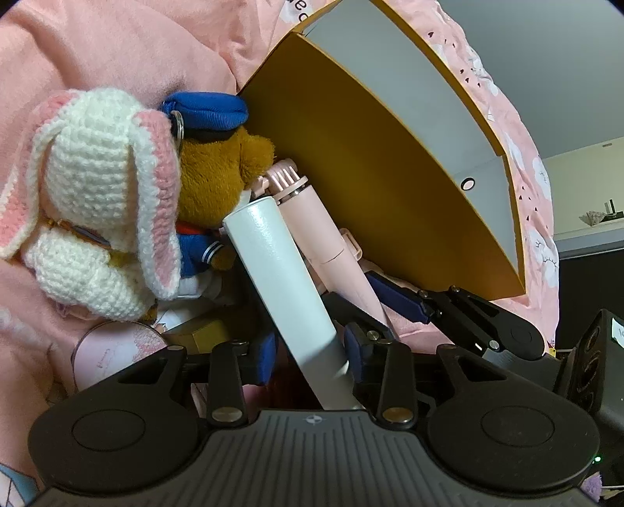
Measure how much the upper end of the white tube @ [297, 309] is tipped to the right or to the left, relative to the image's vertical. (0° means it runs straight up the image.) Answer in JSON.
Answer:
{"direction": "left", "degrees": 26}
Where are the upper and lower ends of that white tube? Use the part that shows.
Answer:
[249, 203] and [349, 413]
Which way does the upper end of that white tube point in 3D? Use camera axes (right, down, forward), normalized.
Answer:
x=-0.42, y=-0.91, z=-0.01
